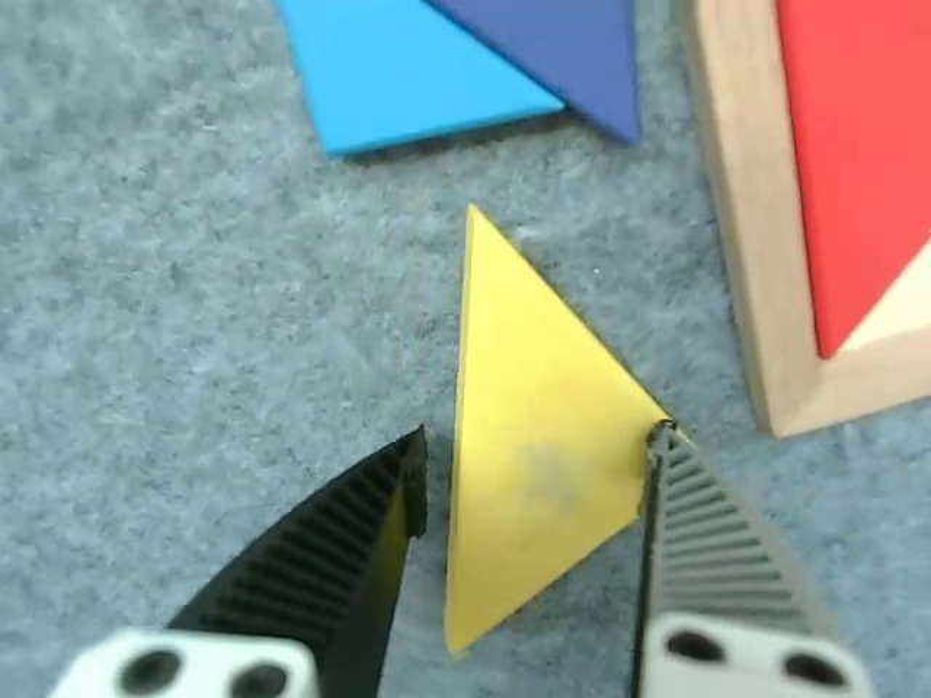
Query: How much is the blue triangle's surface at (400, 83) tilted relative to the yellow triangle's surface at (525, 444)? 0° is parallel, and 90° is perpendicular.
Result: 2°.
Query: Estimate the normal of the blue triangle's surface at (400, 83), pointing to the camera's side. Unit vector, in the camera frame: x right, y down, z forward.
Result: (0.03, 0.45, -0.89)
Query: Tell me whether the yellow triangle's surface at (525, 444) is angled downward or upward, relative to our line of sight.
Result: Downward.
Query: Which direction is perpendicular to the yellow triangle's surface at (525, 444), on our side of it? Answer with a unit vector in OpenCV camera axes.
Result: (0.02, 0.41, -0.91)
